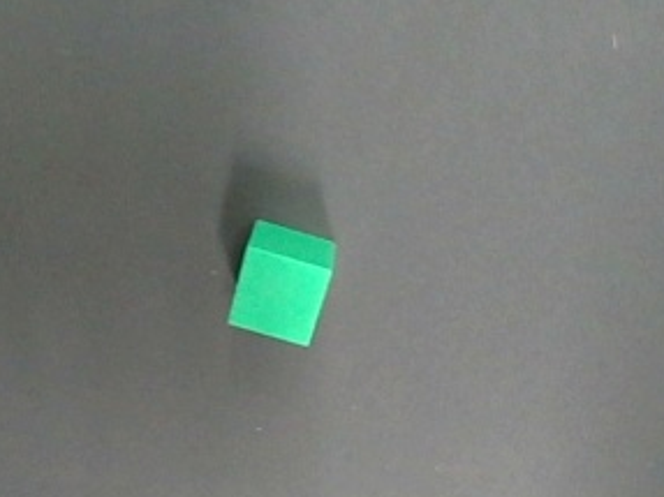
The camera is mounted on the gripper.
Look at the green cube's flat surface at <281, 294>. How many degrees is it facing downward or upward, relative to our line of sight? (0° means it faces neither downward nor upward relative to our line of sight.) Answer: 20 degrees down.
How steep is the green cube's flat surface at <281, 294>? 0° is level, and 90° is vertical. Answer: 2 degrees.
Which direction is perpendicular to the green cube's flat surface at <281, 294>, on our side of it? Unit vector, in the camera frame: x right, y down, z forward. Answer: (-0.05, 0.29, -0.95)
